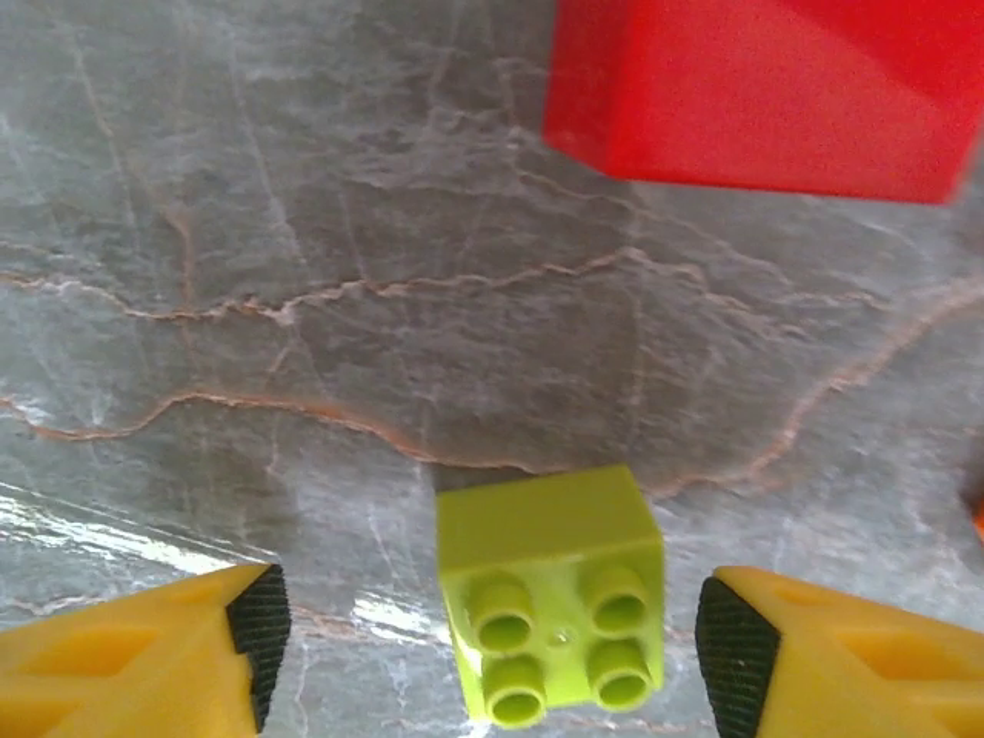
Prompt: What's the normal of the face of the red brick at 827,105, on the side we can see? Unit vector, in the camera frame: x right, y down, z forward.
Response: [0.10, 0.43, -0.90]

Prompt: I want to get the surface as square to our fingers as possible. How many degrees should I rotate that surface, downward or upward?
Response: 0 deg

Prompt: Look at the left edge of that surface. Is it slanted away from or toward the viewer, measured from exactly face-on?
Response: toward

